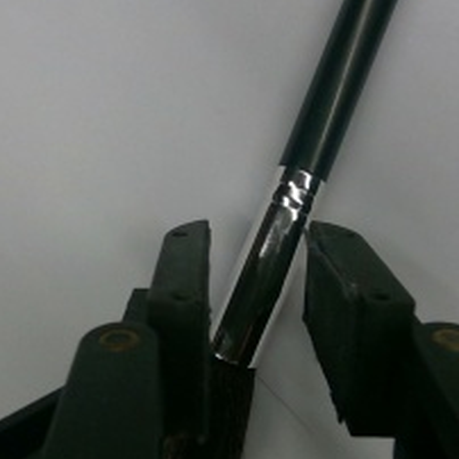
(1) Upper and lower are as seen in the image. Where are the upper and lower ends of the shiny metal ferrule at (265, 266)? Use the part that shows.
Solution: (303, 170) and (228, 362)
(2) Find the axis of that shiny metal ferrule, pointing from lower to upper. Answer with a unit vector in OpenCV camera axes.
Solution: x=0.36, y=-0.93, z=0.03
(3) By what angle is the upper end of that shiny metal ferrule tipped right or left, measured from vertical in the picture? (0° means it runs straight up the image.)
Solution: 21° right
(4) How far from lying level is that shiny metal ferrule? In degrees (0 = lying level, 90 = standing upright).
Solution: 2°
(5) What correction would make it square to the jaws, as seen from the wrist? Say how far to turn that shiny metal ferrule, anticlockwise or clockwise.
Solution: turn it 22° anticlockwise
